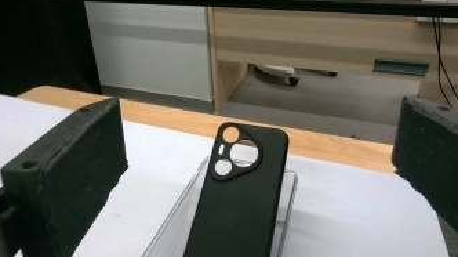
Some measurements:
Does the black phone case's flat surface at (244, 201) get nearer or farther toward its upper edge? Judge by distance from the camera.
farther

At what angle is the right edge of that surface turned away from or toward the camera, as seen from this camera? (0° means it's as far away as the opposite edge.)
toward the camera by 9°

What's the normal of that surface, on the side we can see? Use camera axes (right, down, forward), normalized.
x=-0.21, y=-0.39, z=-0.90

